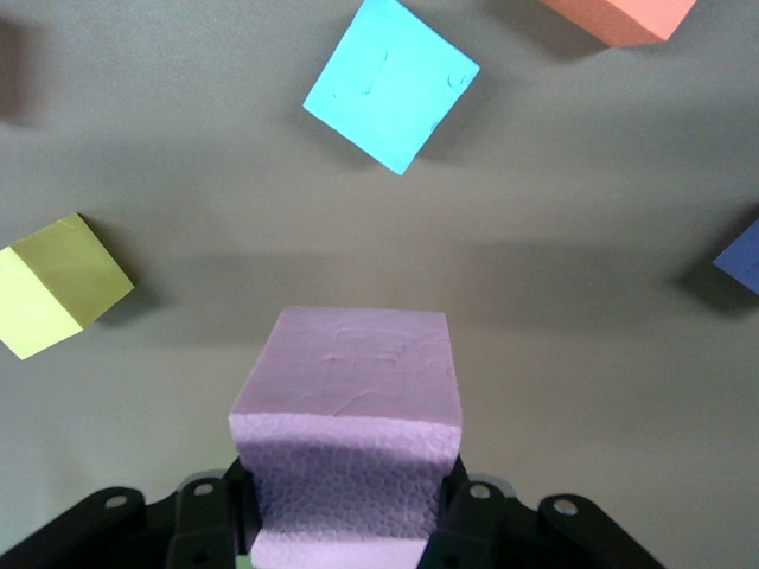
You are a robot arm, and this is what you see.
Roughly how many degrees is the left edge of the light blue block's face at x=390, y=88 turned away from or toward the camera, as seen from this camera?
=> 3° away
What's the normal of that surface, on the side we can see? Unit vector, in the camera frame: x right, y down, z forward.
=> x=-0.07, y=0.44, z=-0.90
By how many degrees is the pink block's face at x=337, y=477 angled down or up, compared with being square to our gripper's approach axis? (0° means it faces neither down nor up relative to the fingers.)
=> 20° down
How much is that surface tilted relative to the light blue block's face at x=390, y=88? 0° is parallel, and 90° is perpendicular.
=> 2°
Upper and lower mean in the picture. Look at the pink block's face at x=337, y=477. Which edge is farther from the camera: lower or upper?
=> lower
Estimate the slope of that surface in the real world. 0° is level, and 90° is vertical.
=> 2°
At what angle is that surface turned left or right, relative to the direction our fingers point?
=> 3° left
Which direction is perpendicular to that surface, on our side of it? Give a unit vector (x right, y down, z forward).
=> x=-0.05, y=0.42, z=-0.91
